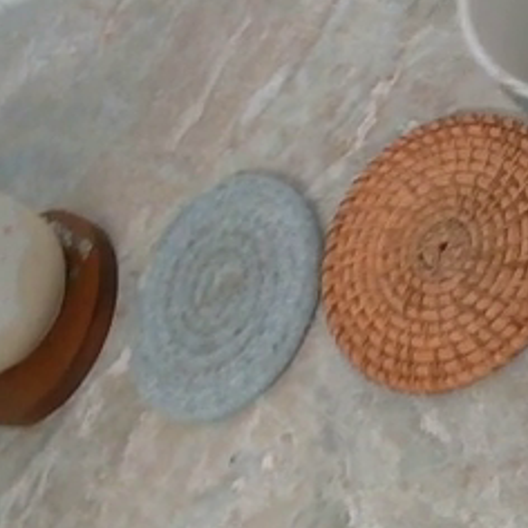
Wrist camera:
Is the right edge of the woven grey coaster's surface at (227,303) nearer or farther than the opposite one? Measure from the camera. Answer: nearer
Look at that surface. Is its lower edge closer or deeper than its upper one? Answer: closer
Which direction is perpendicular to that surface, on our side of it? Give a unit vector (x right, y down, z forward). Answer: [-0.66, -0.33, -0.67]
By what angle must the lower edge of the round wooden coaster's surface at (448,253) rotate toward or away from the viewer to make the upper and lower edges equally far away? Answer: turn it away from the viewer by 23 degrees
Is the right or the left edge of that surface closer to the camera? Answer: right
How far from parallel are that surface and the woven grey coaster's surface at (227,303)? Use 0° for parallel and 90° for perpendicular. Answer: 0 degrees
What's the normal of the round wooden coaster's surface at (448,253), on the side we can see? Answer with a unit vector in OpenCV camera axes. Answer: [-0.66, -0.33, -0.67]
